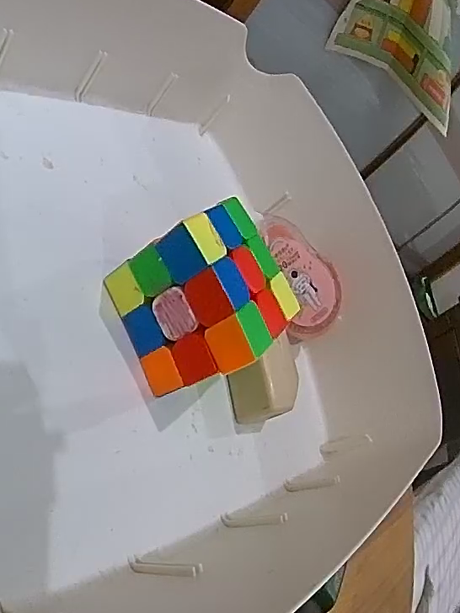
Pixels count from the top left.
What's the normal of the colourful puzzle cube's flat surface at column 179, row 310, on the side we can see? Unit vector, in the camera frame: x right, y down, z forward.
(-0.34, 0.14, -0.93)
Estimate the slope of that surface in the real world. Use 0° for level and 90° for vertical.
80°
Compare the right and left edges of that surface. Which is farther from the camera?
the left edge
